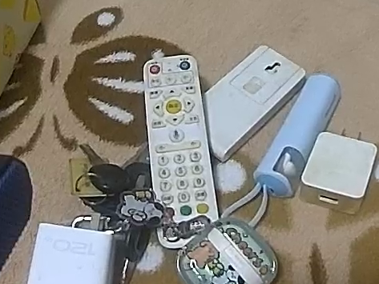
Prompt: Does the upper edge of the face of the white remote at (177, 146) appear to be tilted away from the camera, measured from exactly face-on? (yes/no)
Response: Yes.

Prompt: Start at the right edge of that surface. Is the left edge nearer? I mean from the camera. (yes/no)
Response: No.

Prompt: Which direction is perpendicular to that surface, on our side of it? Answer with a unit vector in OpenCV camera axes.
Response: (-0.11, -0.36, -0.93)

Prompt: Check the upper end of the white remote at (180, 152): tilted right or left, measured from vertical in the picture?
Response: Left.

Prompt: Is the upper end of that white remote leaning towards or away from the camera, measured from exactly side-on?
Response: Away from the camera.

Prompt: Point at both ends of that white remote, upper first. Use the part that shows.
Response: (167, 56) and (194, 247)

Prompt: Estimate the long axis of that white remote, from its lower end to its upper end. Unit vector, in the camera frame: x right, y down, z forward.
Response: (-0.13, -0.92, 0.37)

